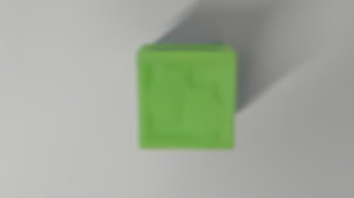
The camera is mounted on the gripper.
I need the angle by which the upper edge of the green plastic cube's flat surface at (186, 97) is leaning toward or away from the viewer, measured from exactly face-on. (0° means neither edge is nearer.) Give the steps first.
Normal (right, down, forward): x=-0.03, y=0.13, z=-0.99
Result: 7 degrees toward
